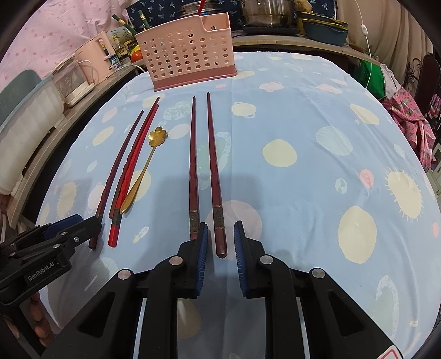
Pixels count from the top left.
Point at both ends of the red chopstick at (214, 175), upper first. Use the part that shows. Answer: (208, 92) and (222, 258)
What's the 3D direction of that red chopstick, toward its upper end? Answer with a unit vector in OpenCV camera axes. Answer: [-0.09, -0.80, 0.59]
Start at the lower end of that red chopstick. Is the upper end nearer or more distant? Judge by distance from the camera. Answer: more distant
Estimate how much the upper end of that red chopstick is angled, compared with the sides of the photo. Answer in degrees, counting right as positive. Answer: -5
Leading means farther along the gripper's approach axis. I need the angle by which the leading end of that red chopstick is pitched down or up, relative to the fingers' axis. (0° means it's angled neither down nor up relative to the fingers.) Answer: up by 41°
